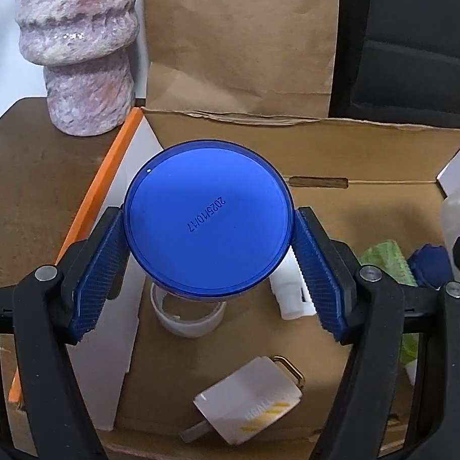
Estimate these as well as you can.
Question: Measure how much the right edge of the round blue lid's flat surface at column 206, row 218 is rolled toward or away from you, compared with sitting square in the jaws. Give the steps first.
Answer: Normal (right, down, forward): (0.04, -0.33, -0.94)
Line between the fingertips: (1.00, -0.01, 0.09)
Result: Toward by 2 degrees.

